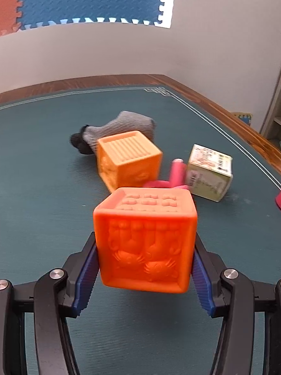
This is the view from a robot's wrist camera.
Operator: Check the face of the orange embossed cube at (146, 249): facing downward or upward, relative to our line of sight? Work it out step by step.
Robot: Normal (right, down, forward): x=-0.12, y=0.20, z=-0.97
Result: Down
